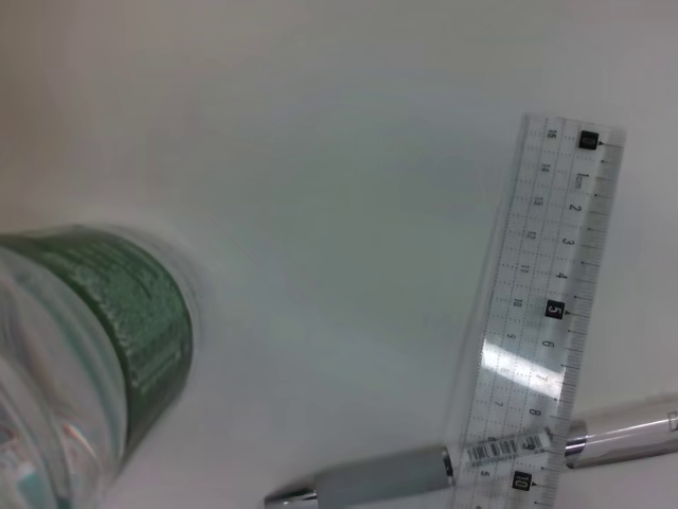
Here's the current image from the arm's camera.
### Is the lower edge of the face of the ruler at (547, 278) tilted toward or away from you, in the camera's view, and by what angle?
7° away from me

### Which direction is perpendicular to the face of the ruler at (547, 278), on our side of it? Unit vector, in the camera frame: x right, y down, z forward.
x=-0.01, y=0.07, z=-1.00

